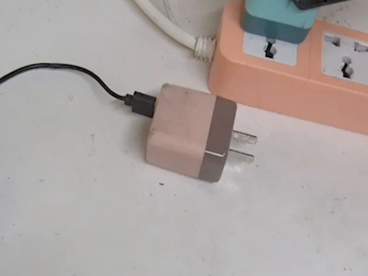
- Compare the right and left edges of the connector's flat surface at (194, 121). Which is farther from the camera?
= Right.
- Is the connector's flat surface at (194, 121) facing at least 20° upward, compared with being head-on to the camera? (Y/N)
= Y
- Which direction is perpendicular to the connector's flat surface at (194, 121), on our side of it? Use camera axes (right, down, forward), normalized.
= (0.11, -0.57, -0.82)
